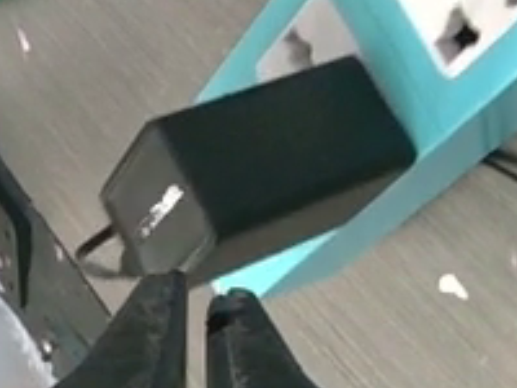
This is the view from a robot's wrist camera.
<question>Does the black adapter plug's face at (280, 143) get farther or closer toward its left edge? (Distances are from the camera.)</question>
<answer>closer</answer>
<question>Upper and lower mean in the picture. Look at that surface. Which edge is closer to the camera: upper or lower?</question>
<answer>the lower edge</answer>
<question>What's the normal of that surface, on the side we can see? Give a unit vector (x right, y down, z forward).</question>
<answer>x=0.37, y=-0.45, z=-0.81</answer>
